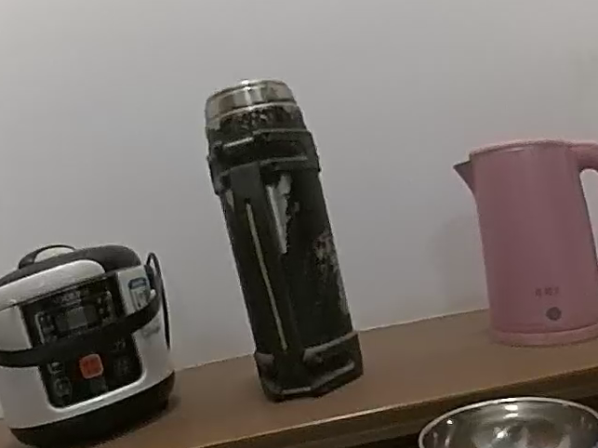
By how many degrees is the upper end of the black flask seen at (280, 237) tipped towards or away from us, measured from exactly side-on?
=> Away by 2 deg.
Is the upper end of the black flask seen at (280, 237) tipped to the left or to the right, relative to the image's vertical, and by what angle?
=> Left by 13 deg.
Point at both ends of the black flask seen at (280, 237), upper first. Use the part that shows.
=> (243, 81) and (315, 396)
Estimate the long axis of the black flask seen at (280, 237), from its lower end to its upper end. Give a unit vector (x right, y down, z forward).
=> [-0.21, -0.98, 0.04]
